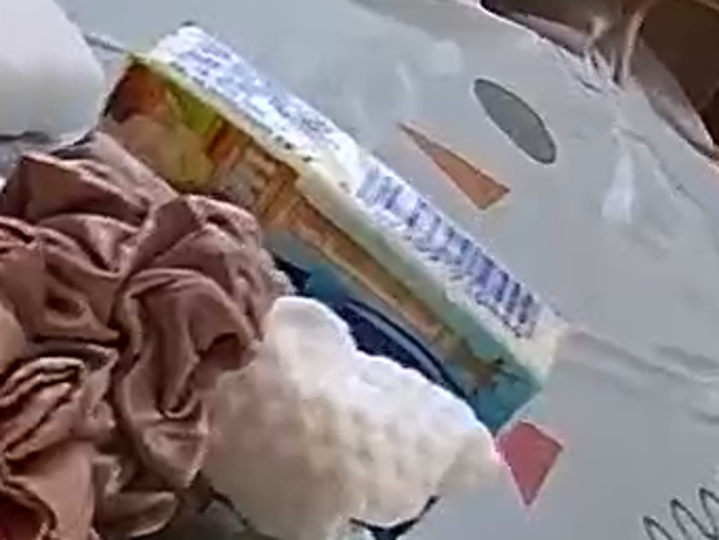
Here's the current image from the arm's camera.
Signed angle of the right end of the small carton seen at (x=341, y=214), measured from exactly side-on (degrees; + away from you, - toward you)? -3
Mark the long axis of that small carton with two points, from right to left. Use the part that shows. (x=536, y=396) and (x=130, y=51)
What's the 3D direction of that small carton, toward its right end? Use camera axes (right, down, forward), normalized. [0.77, 0.63, -0.02]
